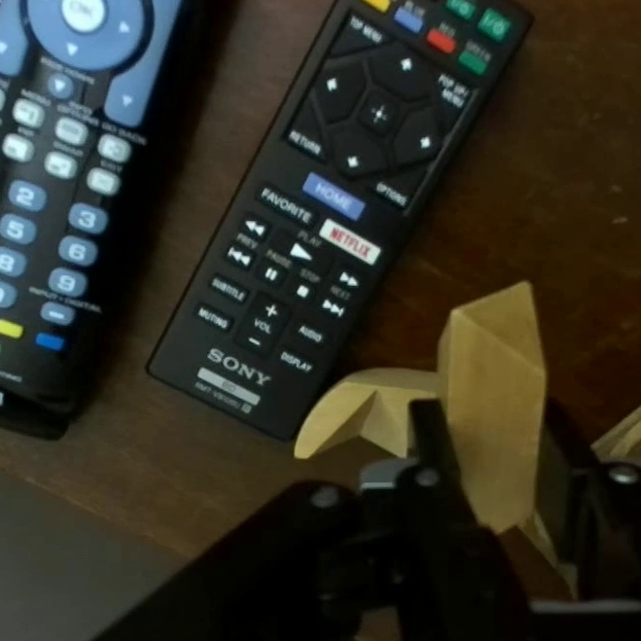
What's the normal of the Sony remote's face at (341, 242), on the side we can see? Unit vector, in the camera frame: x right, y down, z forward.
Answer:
x=0.00, y=0.26, z=-0.96
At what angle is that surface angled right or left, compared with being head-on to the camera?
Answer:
right by 1°
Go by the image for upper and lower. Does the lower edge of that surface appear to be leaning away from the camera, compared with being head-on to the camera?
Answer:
yep
